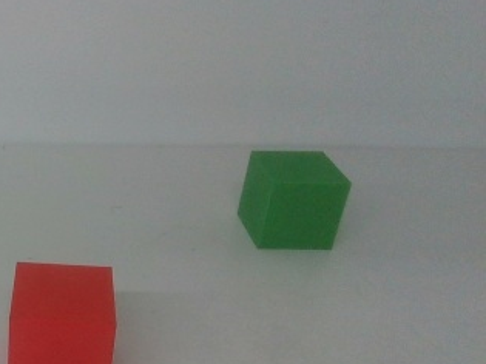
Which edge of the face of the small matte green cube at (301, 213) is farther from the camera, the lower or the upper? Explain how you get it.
Normal (right, down, forward): x=0.21, y=0.49, z=-0.85
Result: lower
